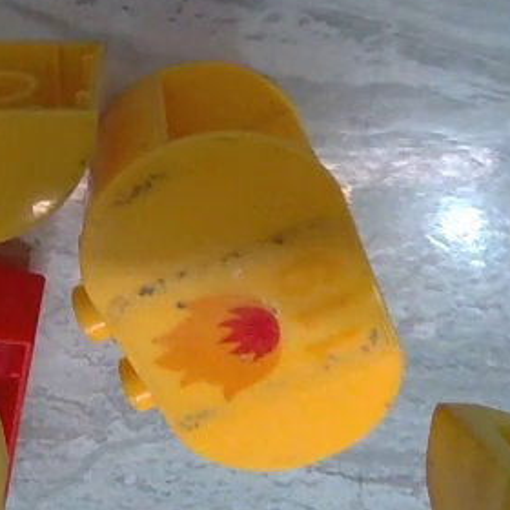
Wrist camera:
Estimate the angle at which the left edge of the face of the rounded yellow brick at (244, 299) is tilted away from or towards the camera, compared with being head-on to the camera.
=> Towards by 8°.
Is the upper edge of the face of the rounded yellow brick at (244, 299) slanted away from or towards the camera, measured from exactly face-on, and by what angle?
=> Towards by 37°.
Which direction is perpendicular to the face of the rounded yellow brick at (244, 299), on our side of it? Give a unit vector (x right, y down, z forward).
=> [0.12, 0.55, -0.83]
